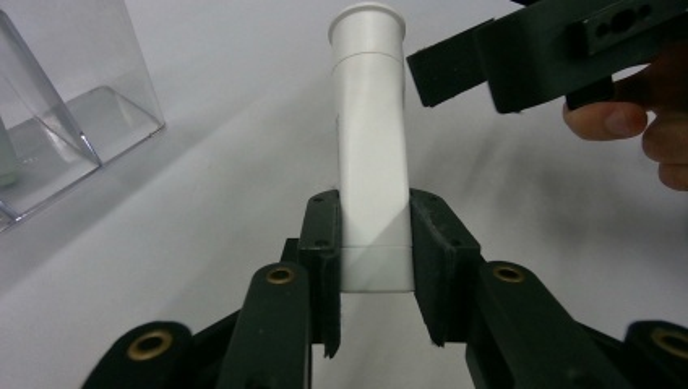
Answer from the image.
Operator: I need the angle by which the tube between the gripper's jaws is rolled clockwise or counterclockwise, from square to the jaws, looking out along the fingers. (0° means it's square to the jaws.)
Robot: CCW by 1°
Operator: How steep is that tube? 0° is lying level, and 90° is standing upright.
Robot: 22°
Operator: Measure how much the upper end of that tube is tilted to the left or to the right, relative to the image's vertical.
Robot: Left by 2°
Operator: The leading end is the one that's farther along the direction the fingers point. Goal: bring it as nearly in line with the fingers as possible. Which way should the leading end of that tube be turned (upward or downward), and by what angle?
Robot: Turn it down by 58°
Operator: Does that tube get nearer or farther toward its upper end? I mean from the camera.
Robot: Farther
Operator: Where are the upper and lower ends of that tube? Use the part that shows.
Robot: x=366, y=2 and x=377, y=292
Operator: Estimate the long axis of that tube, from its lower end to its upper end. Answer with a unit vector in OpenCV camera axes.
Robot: [-0.01, -0.97, 0.25]
